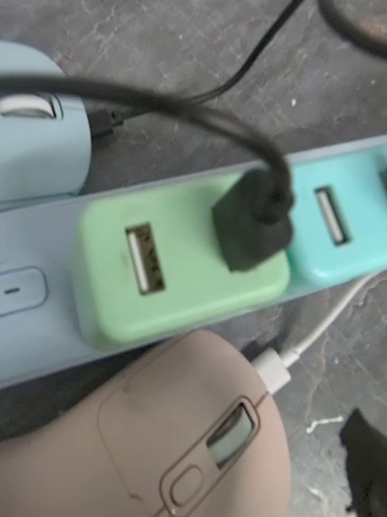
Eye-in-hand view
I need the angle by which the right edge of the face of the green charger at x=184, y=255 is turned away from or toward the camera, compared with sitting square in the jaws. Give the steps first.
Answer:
Normal (right, down, forward): [0.27, -0.18, -0.95]
Line between the fingertips: [0.99, -0.01, 0.11]
Result: away from the camera by 10°
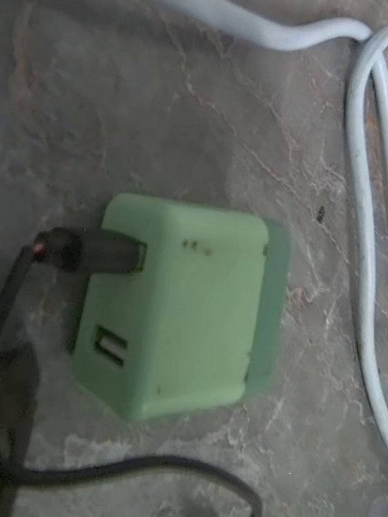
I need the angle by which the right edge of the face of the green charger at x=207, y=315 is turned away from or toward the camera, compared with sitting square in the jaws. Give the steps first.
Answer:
Normal (right, down, forward): [0.62, 0.25, -0.74]
Line between the fingertips: [1.00, 0.01, -0.08]
Result: away from the camera by 43°
